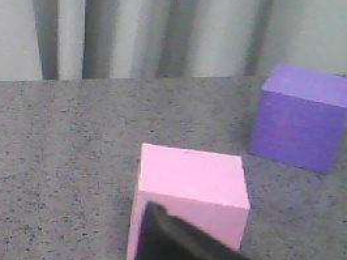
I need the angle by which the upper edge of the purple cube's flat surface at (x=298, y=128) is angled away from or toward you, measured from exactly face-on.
Toward by 25 deg
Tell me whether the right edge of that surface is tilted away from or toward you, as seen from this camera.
Toward
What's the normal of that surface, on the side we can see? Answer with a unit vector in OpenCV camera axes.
[-0.31, 0.42, -0.86]
